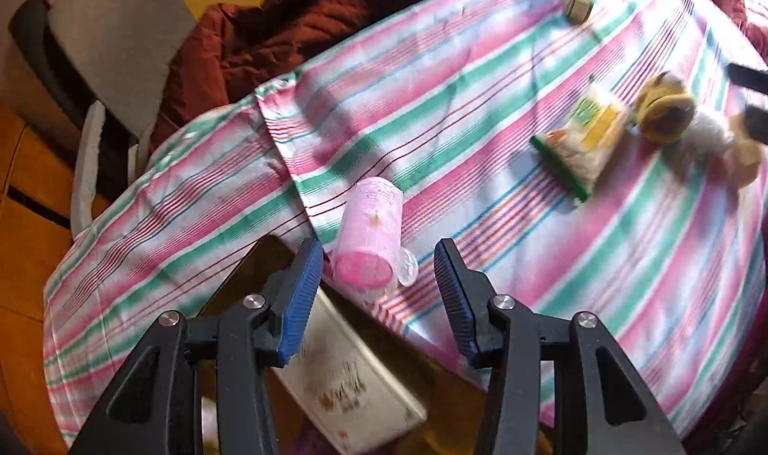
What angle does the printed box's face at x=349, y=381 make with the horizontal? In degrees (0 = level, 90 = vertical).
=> 3 degrees
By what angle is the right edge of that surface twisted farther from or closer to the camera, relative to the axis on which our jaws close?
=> closer to the camera by 14 degrees
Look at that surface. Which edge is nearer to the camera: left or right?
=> the right edge
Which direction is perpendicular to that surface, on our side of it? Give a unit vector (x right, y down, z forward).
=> (-0.20, -0.20, -0.96)
